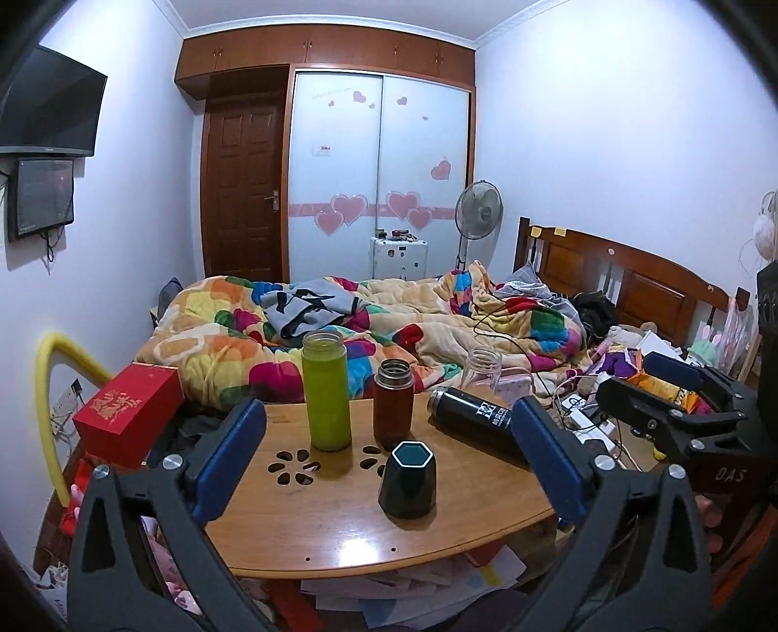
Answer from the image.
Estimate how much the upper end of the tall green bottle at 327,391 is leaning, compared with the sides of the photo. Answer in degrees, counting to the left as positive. 4
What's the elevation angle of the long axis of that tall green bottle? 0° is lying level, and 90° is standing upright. 88 deg.
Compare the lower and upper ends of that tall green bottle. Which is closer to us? Upper.
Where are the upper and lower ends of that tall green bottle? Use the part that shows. 323,329 and 332,451
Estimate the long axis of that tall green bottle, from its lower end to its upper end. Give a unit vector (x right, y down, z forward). x=0.03, y=-0.95, z=-0.30
